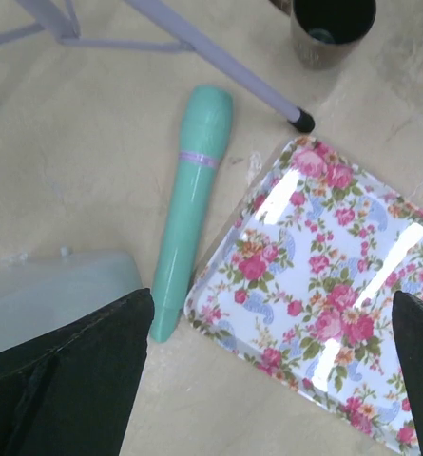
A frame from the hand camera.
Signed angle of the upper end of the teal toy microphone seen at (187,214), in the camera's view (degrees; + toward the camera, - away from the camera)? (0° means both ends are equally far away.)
5
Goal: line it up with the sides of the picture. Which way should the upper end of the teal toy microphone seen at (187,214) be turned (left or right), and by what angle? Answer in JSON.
{"turn": "left", "degrees": 13}
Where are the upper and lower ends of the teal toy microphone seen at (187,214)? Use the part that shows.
(215,87) and (159,341)
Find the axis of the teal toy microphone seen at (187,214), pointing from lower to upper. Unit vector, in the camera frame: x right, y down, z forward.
(0.22, -0.97, -0.10)
